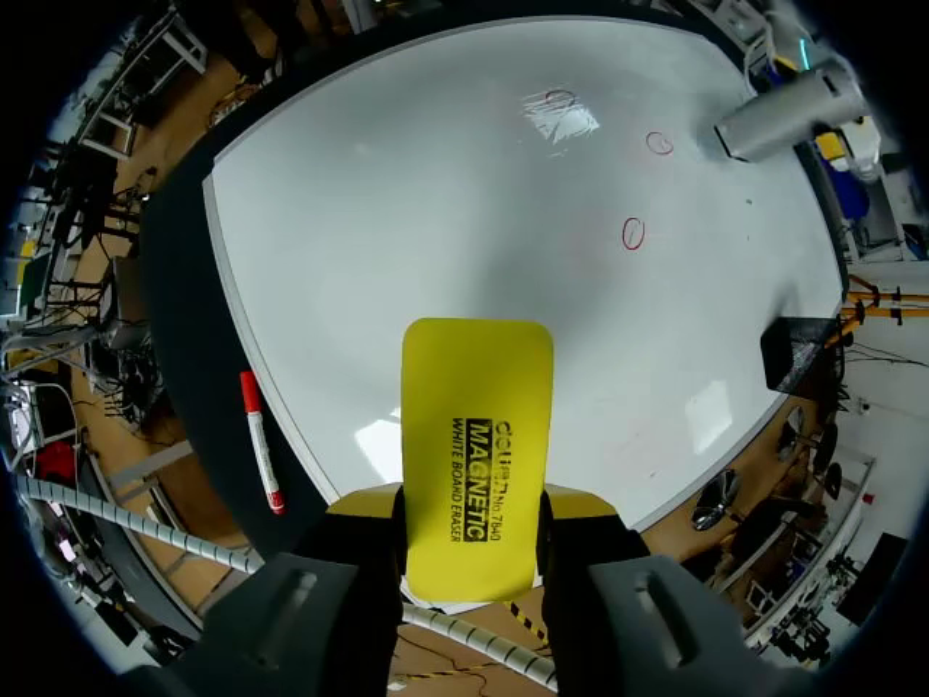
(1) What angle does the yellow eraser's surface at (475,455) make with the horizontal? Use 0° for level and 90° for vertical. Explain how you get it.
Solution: Normal (right, down, forward): x=0.02, y=-0.12, z=-0.99
Up: x=-0.01, y=0.07, z=-1.00
Result: 11 degrees
